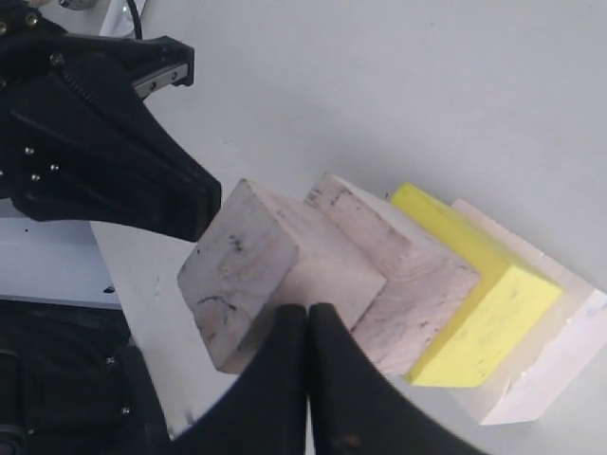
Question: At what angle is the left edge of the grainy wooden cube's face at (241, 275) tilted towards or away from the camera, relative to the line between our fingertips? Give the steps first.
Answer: Normal (right, down, forward): x=-0.64, y=-0.24, z=-0.73
Line between the fingertips: x=1.00, y=0.02, z=0.02
Result: away by 42°

